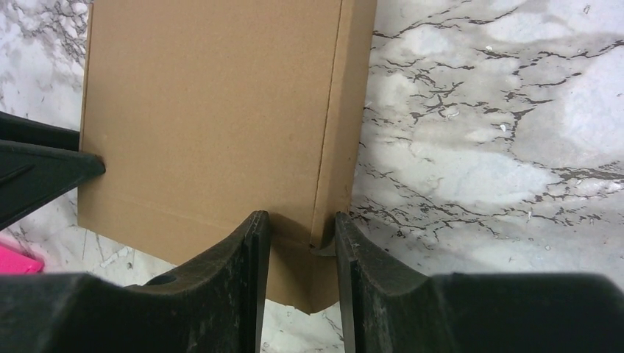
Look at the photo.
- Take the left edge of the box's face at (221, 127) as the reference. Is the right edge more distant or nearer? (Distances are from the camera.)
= nearer
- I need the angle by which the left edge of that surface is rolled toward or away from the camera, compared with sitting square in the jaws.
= 27 degrees away
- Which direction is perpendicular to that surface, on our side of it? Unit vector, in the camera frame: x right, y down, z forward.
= x=-0.47, y=0.01, z=-0.88
